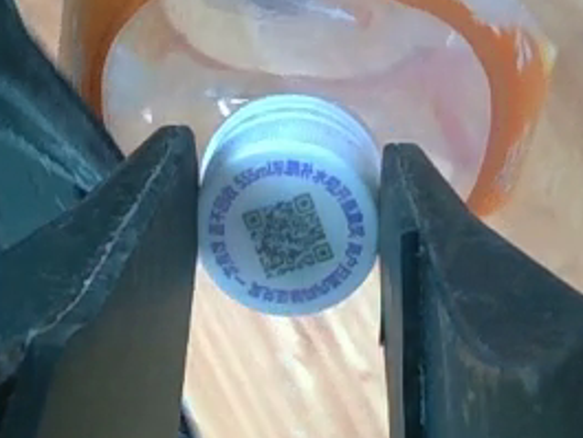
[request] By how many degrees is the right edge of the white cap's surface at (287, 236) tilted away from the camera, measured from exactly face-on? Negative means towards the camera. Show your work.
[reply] Normal (right, down, forward): (-0.03, 0.48, -0.88)
Result: -2
